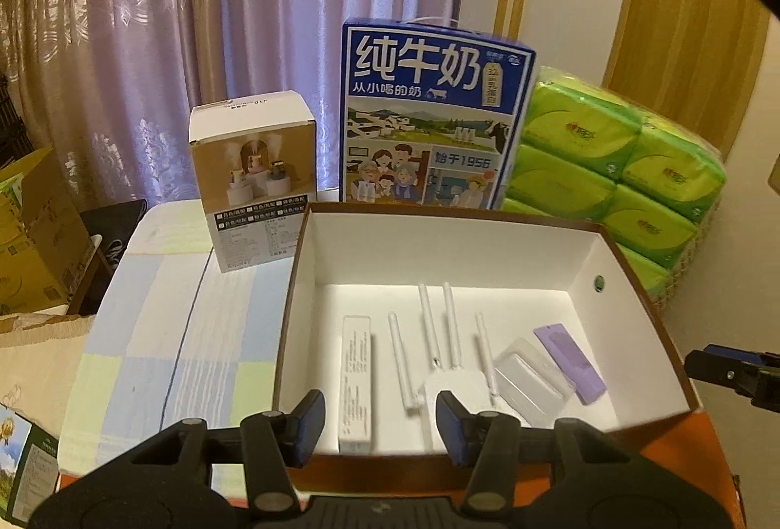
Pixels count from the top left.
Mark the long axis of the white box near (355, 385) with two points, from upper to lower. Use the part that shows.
(356, 316) and (355, 454)

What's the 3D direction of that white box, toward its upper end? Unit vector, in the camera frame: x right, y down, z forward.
[-0.04, -0.69, 0.72]

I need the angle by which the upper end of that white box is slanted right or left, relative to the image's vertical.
0 degrees.

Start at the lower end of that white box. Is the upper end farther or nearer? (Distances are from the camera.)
Farther.

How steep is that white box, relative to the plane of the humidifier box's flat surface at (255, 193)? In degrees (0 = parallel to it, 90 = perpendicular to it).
70 degrees.

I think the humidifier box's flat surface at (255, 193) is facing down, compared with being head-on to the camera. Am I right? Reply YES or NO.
YES

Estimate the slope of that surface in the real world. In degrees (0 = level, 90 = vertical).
90 degrees.

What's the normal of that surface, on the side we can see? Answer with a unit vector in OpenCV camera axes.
[0.39, 0.66, -0.65]

